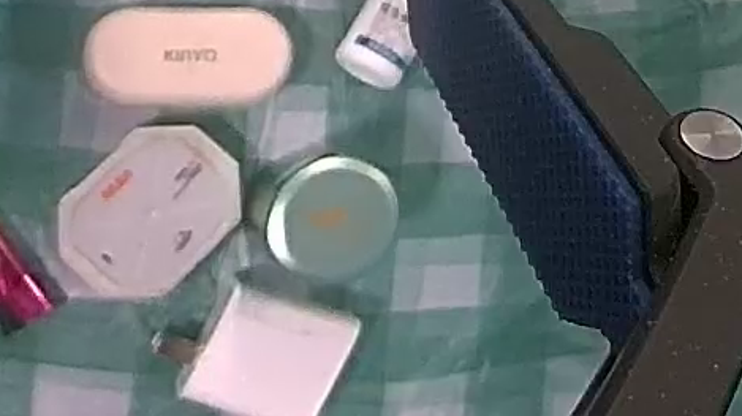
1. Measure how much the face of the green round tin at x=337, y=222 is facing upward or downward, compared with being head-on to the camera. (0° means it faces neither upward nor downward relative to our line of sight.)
8° down
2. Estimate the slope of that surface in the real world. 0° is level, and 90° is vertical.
1°
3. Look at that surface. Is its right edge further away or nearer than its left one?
further away
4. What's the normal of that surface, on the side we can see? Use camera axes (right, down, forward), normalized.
(0.26, 0.12, -0.96)
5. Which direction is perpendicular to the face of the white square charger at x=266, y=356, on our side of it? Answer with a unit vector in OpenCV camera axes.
(0.26, 0.09, -0.96)
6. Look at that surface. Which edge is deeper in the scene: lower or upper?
lower
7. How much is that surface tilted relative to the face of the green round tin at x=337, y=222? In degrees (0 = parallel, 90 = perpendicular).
2°
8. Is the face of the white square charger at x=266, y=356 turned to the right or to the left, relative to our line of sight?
right
